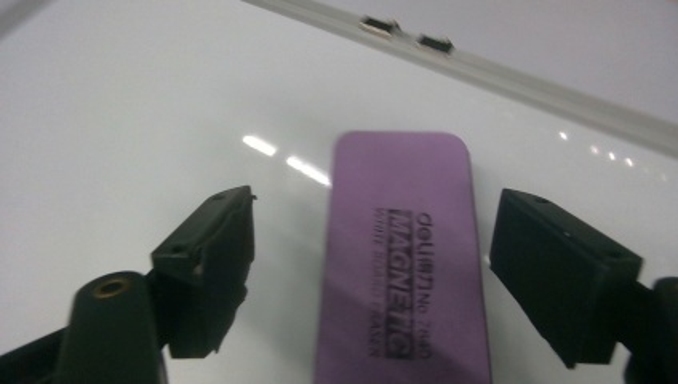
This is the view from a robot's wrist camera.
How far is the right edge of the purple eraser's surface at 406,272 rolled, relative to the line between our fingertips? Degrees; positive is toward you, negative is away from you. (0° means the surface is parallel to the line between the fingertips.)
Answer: 5
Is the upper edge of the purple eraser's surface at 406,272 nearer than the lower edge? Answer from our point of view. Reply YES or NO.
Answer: NO
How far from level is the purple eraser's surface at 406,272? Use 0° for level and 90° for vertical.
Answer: 1 degree
